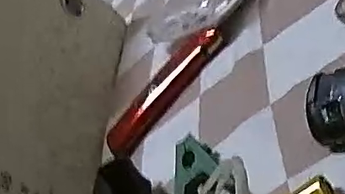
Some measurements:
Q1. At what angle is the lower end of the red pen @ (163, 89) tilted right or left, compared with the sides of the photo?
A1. Left by 40°.

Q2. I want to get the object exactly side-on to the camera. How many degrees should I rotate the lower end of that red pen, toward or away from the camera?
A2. Turn it toward the camera by 8°.

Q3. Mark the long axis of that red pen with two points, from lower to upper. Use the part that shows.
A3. (112, 154) and (217, 28)

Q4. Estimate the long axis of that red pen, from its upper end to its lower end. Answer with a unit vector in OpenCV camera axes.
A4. x=-0.66, y=0.74, z=0.13

